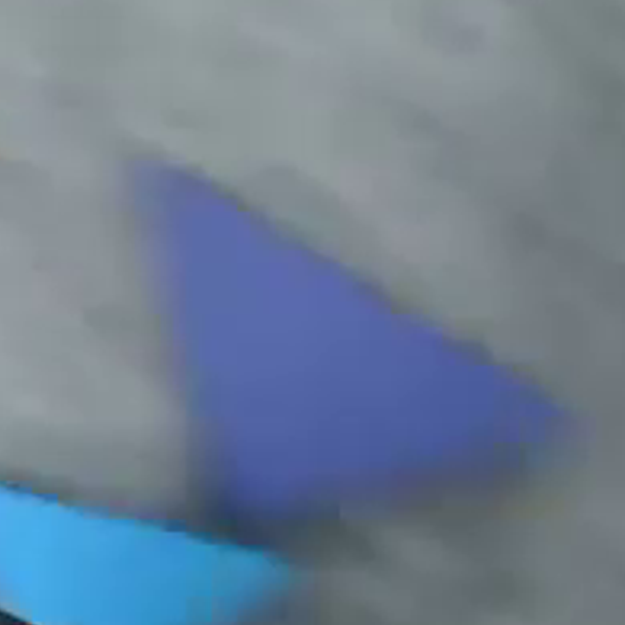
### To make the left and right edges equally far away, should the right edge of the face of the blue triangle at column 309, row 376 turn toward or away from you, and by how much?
turn it toward me by 16 degrees

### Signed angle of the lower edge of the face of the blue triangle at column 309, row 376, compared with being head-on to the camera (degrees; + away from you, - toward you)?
-8

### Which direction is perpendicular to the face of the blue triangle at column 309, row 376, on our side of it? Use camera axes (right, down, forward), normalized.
(0.28, -0.18, -0.94)

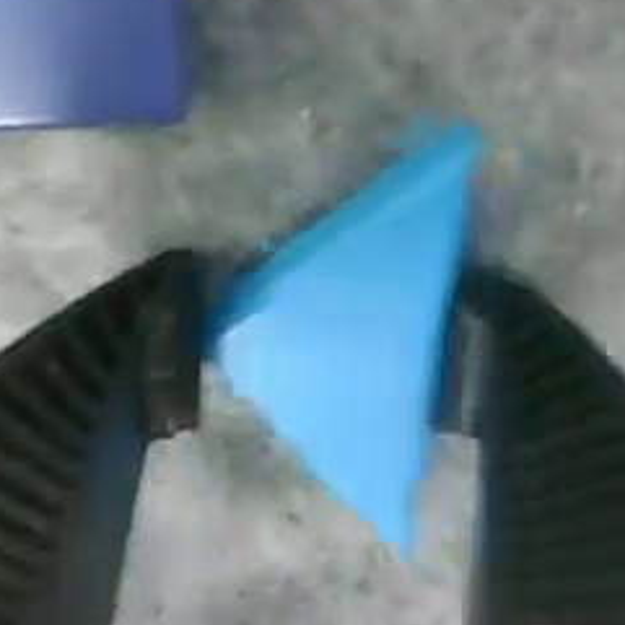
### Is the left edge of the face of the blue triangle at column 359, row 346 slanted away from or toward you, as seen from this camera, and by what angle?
away by 1 degree

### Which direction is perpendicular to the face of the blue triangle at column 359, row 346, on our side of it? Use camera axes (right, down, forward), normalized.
(-0.05, 0.44, -0.90)

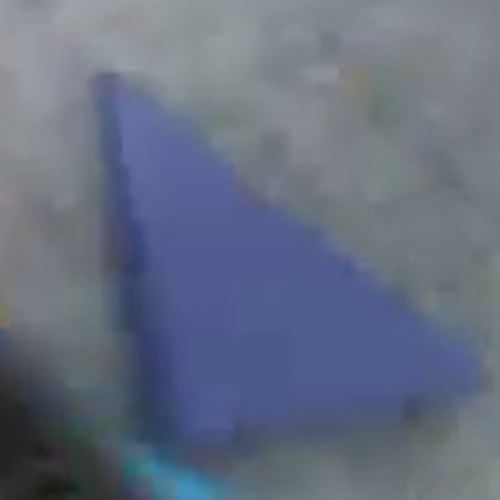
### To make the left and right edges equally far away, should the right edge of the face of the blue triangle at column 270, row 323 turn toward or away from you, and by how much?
turn it toward me by 26 degrees

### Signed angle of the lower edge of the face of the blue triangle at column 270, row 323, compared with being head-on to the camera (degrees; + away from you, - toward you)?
-3

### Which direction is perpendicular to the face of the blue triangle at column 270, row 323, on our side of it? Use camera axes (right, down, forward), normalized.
(0.43, -0.09, -0.90)

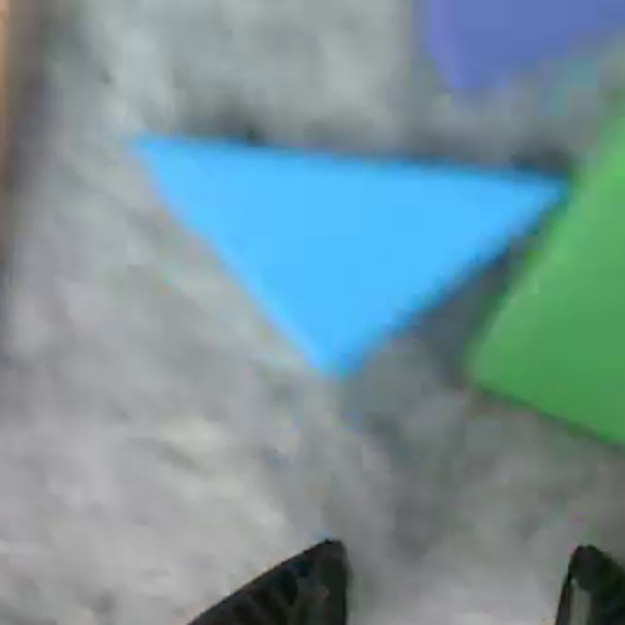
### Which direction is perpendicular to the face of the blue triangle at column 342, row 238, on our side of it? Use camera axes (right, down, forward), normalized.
(-0.07, 0.20, -0.98)

